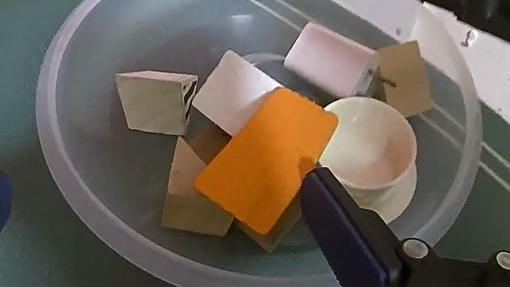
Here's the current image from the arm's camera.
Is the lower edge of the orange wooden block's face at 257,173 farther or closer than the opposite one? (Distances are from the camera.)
closer
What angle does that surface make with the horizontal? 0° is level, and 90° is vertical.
14 degrees
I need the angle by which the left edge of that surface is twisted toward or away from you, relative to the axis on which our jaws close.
away from me by 10 degrees
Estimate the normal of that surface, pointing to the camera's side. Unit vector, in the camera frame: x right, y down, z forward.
(0.08, -0.31, -0.95)
